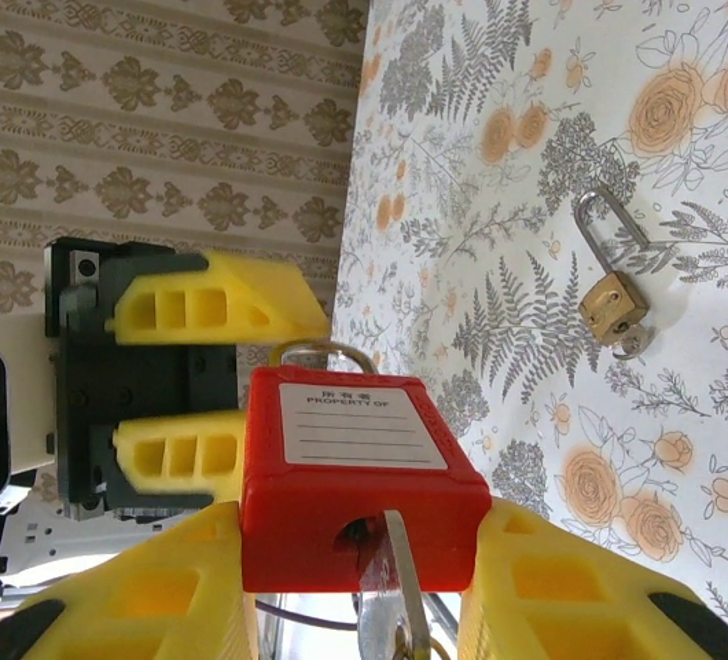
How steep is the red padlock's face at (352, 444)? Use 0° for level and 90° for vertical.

87 degrees

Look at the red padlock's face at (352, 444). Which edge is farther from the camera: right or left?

the right edge

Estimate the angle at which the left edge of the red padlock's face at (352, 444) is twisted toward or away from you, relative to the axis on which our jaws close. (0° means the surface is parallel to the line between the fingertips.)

toward me by 7 degrees

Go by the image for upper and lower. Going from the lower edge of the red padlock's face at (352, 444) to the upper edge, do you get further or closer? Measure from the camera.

further

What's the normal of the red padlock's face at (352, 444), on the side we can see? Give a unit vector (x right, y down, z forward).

x=0.12, y=-0.95, z=-0.30

